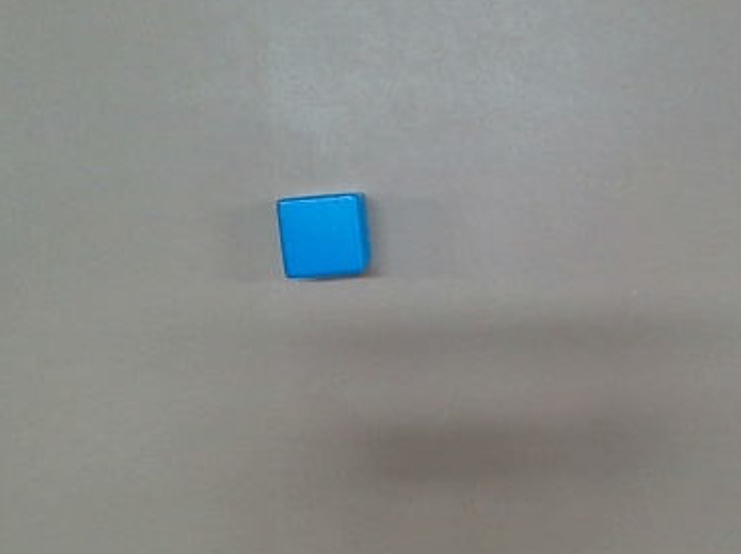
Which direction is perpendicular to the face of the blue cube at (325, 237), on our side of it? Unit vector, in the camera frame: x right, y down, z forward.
(-0.10, 0.15, -0.98)
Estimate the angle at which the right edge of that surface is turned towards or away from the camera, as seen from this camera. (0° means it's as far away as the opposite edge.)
towards the camera by 9 degrees
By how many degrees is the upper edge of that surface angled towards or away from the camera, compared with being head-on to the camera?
towards the camera by 6 degrees
